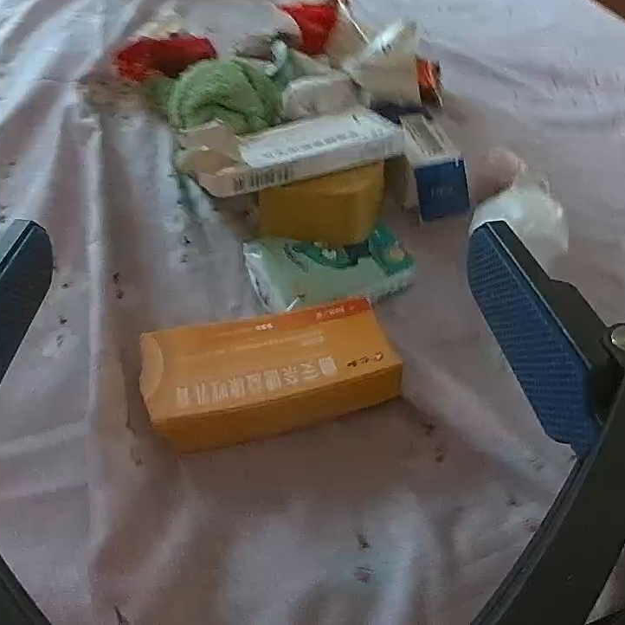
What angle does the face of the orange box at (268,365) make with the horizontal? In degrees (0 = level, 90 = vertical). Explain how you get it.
Normal (right, down, forward): [-0.02, -0.60, -0.80]
Up: [0.05, -0.57, -0.82]
Result: 5°

